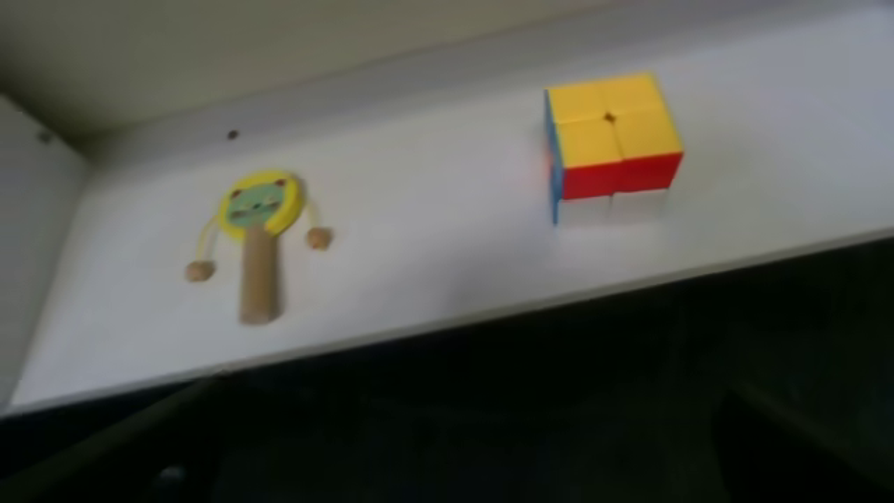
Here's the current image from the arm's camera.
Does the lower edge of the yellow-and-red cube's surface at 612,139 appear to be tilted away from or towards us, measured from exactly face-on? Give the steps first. Normal (right, down, forward): x=-0.14, y=-0.50, z=-0.85
Result: towards us
